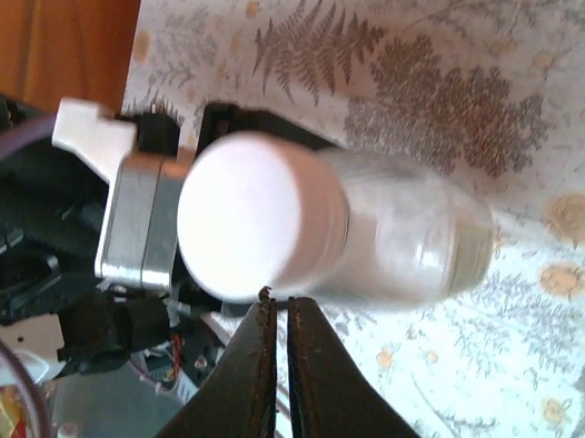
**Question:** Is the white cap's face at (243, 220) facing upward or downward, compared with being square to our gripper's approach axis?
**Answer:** up

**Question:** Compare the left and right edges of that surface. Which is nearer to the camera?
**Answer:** right

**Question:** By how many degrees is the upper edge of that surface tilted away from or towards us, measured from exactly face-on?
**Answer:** 0 degrees

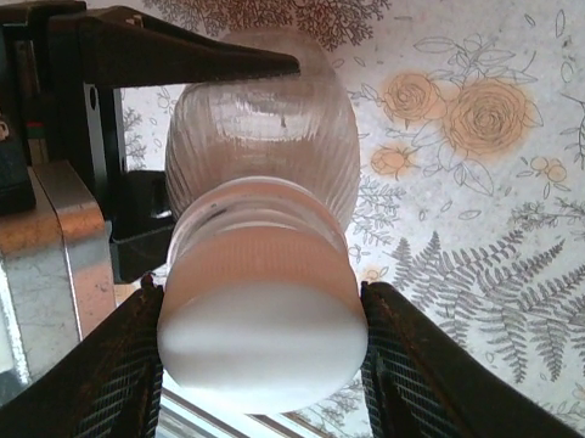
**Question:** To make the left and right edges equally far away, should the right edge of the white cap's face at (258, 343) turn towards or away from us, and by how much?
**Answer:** turn it 2 degrees towards us

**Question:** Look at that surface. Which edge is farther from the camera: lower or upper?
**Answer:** lower

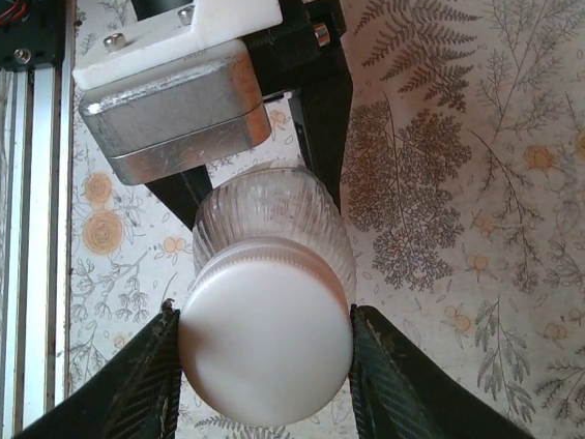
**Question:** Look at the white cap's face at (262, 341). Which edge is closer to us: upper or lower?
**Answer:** upper

